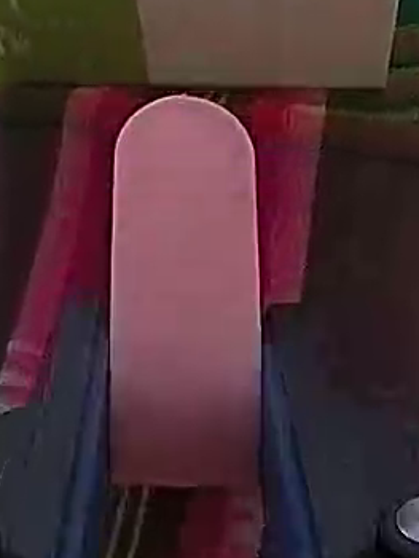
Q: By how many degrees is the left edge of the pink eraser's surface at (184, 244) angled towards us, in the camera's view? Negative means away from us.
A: 1
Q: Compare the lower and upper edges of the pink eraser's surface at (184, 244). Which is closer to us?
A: The lower edge.
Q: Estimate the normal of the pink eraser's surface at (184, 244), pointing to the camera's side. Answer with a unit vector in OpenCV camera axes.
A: [0.04, -0.31, -0.95]
